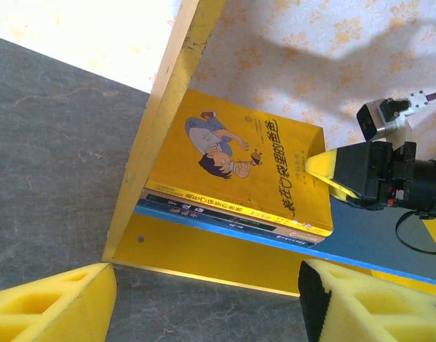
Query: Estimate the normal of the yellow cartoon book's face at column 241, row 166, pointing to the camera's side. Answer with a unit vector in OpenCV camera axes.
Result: x=0.43, y=-0.53, z=-0.73
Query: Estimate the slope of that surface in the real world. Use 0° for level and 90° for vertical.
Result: 5°
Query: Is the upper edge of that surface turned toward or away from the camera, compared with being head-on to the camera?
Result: away
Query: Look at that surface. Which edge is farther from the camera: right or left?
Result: right
